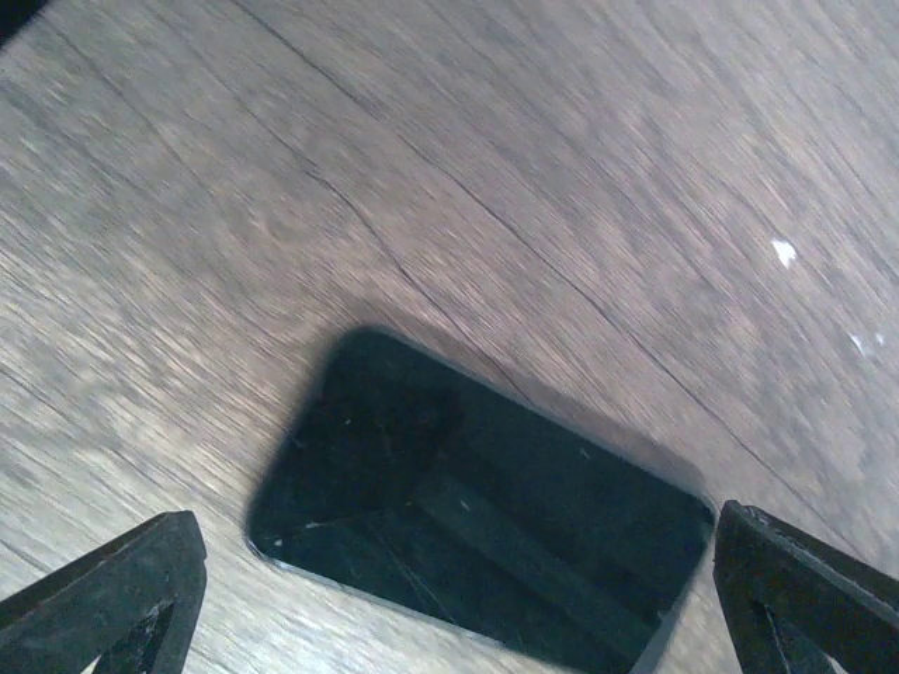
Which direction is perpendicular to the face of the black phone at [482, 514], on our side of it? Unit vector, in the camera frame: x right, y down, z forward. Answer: [0.30, 0.05, -0.95]
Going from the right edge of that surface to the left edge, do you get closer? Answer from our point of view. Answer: Yep.
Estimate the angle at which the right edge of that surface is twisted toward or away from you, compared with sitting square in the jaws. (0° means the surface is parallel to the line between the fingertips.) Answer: Away from me by 18 deg.
